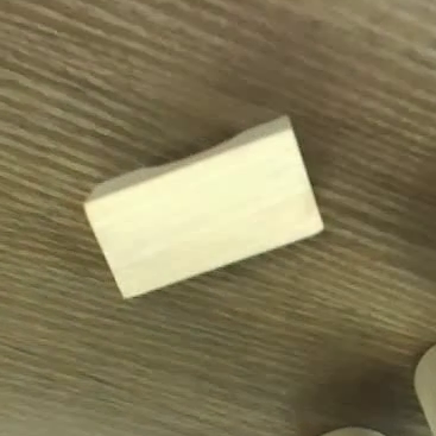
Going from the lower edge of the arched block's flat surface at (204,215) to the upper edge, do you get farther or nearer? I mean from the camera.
nearer
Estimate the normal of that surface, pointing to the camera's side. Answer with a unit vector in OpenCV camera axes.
x=-0.06, y=0.25, z=-0.97
